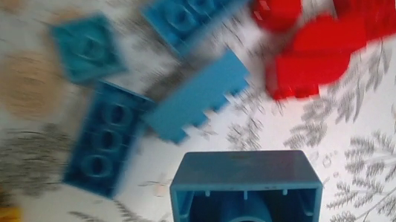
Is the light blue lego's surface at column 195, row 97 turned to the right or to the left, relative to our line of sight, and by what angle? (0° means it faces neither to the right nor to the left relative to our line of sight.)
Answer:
0°.
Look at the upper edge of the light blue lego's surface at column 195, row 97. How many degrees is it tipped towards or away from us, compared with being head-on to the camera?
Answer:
7° away from us.
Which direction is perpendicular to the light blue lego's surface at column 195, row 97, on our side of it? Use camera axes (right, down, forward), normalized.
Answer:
[0.01, -0.07, -1.00]
